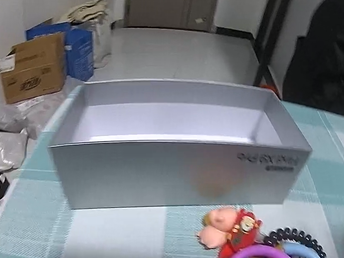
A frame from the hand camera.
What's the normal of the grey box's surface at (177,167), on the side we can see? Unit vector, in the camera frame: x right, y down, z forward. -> x=0.04, y=0.56, z=-0.83
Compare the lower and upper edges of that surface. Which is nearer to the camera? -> the upper edge
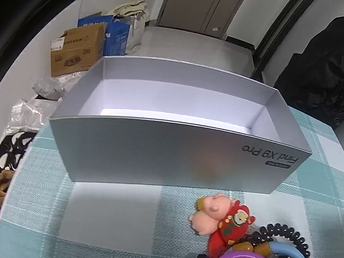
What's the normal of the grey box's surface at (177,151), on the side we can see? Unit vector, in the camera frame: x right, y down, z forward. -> x=-0.05, y=0.64, z=-0.76
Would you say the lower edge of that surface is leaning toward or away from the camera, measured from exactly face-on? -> away from the camera
